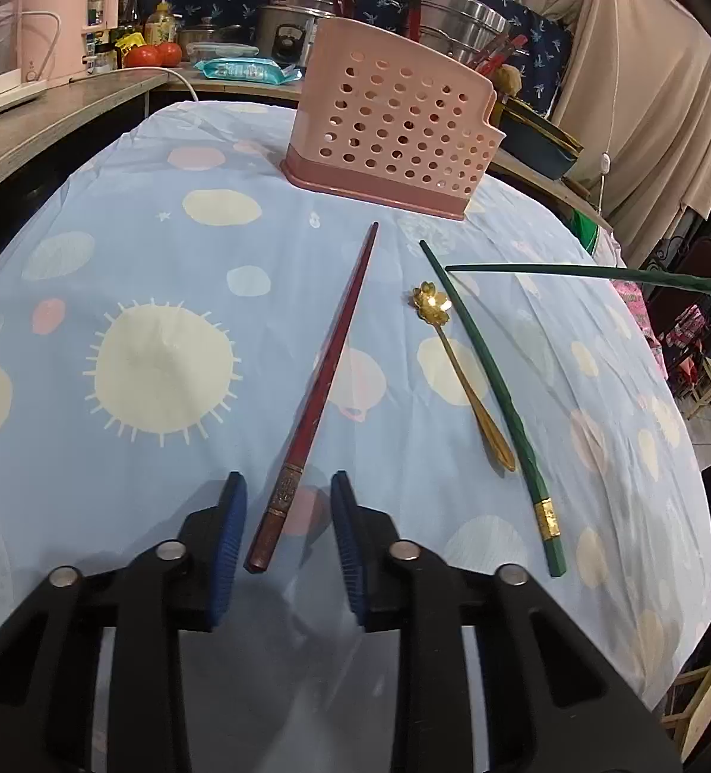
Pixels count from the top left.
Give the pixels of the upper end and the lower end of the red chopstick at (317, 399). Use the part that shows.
(374, 221) and (253, 574)
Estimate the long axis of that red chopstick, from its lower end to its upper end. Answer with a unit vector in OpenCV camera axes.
[0.20, -0.75, 0.63]
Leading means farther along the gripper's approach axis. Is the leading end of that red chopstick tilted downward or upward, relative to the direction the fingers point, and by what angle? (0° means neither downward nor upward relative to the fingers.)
up by 37°
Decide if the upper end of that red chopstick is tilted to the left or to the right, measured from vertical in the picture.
right
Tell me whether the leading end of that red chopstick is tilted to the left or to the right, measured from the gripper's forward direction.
right
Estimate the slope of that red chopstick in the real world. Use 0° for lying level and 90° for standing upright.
0°
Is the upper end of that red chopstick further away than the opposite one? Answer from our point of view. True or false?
true
